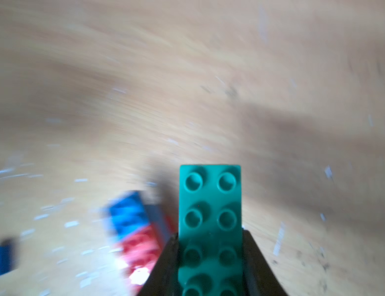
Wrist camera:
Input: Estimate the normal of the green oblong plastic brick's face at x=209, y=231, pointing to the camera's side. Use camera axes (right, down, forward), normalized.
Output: x=-0.10, y=-0.16, z=-0.98
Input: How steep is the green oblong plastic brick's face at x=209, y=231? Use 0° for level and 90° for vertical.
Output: 8 degrees.
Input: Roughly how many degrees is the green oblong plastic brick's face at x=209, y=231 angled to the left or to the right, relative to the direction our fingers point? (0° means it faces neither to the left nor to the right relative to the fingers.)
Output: 2 degrees to the left.
